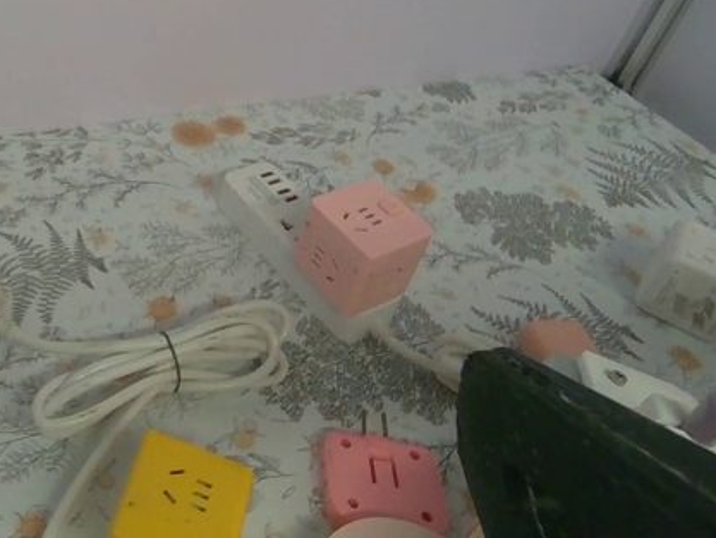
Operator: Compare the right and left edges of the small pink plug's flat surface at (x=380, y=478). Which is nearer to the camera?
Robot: left
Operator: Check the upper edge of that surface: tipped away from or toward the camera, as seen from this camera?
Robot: away
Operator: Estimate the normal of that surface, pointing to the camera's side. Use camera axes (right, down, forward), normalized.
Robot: x=0.29, y=-0.66, z=-0.70
